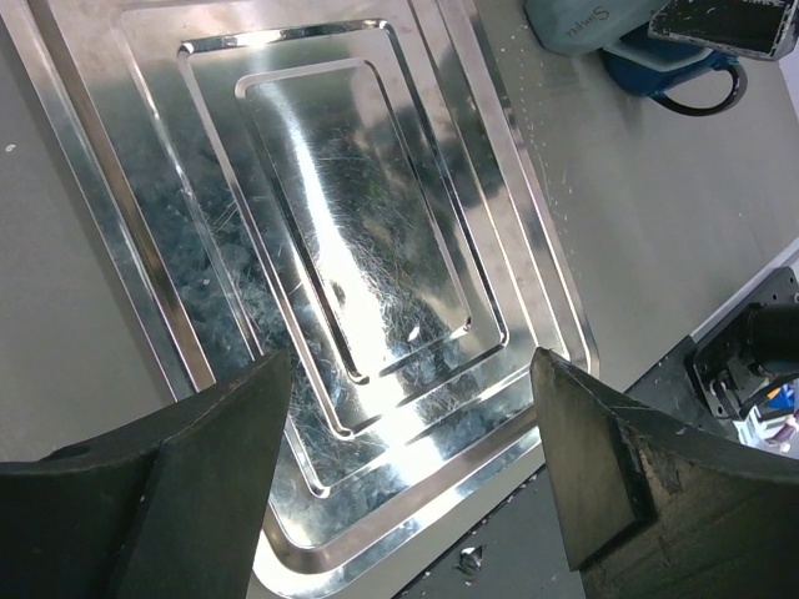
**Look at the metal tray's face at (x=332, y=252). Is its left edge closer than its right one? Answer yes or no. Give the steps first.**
Normal (right, down, forward): (0.47, -0.09, -0.88)
Result: yes

